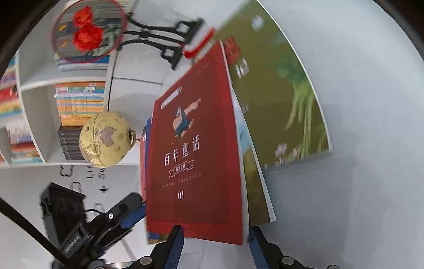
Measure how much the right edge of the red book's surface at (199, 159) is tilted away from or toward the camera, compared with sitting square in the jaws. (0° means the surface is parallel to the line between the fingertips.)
toward the camera by 43°
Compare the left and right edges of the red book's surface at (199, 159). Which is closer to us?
the right edge
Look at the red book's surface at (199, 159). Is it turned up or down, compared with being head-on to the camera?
up
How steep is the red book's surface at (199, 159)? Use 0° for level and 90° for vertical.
14°
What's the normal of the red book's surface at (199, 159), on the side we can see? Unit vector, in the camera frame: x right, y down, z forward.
(-0.69, -0.29, -0.67)
